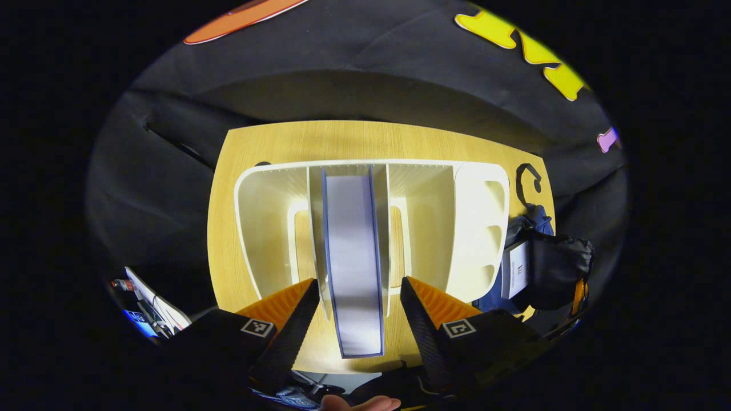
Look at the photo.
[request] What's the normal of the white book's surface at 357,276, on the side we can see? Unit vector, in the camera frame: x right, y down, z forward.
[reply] (0.05, -0.15, -0.99)
